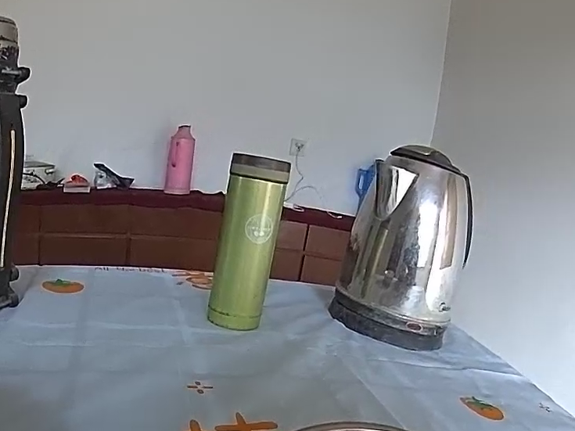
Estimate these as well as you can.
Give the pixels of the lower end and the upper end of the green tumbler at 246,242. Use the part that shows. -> 231,330 and 260,155
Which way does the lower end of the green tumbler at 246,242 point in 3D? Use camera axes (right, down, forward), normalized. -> [-0.19, 0.98, 0.06]
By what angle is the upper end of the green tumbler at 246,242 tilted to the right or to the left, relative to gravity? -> 0 degrees
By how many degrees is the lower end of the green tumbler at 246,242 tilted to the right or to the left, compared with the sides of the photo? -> left by 9 degrees
